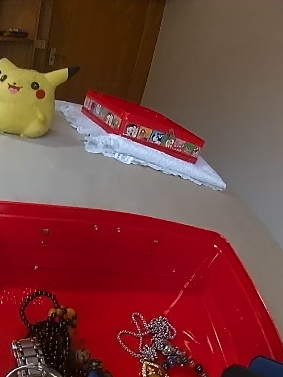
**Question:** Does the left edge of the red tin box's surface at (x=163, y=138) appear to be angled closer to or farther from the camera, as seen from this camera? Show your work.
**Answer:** Normal (right, down, forward): x=0.49, y=0.46, z=-0.74
Result: closer

